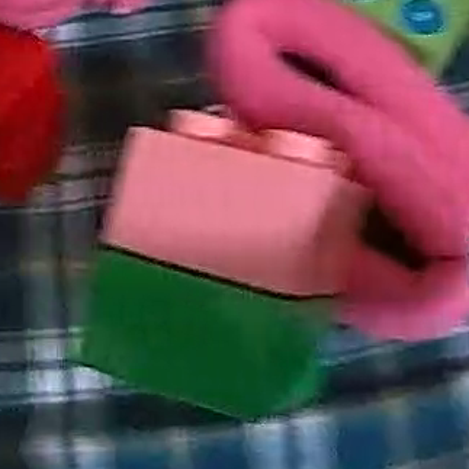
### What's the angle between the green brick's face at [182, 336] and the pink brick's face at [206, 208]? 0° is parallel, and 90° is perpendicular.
16°

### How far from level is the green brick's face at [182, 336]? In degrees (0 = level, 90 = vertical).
36°

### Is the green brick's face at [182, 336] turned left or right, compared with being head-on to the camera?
Left

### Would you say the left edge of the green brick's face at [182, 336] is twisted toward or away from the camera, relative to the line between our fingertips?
Away from the camera

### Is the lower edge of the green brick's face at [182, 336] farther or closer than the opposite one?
Farther

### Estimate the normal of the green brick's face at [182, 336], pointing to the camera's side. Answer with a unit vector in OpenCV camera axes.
x=-0.28, y=0.17, z=-0.94

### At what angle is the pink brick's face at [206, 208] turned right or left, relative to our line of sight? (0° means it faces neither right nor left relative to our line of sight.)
Left by 19°

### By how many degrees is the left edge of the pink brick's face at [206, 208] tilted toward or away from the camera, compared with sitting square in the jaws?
Away from the camera by 19°

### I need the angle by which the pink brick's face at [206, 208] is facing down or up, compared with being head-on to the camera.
Up by 9°

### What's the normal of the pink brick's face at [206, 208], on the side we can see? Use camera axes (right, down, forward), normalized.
x=-0.29, y=-0.12, z=-0.95

